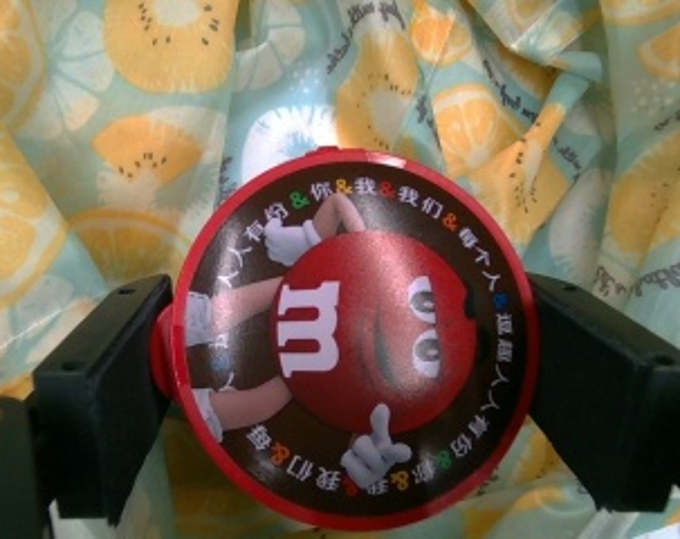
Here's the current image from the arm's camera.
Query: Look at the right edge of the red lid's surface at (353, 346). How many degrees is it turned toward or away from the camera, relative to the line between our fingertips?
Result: 4 deg away
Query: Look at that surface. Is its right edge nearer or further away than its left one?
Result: Further away
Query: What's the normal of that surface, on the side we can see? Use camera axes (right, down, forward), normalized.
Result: x=0.15, y=-0.04, z=-0.99
